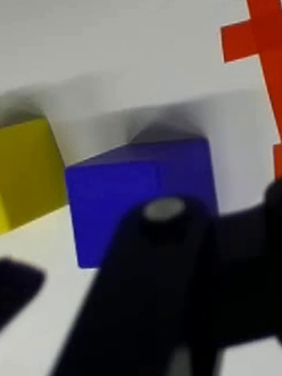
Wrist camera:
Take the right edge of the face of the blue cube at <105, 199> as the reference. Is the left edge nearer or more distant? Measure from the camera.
More distant.
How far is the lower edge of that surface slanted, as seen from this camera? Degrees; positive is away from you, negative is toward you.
18
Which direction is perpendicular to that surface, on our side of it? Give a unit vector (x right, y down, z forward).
x=-0.51, y=0.25, z=-0.82
